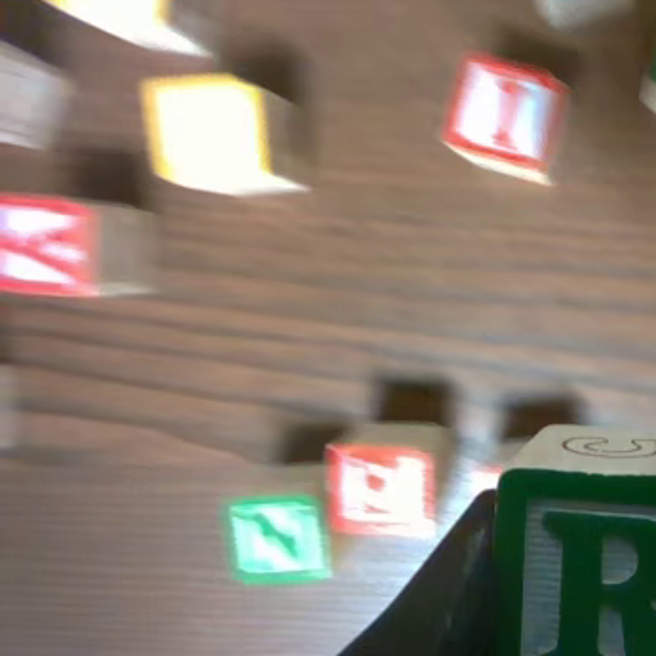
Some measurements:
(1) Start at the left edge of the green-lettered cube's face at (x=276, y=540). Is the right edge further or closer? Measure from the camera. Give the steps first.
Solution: Normal (right, down, forward): [-0.40, 0.12, -0.91]
Result: Closer
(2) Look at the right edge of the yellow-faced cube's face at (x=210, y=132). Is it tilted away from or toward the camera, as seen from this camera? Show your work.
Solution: Normal (right, down, forward): [-0.41, 0.13, -0.90]
Result: Toward the camera
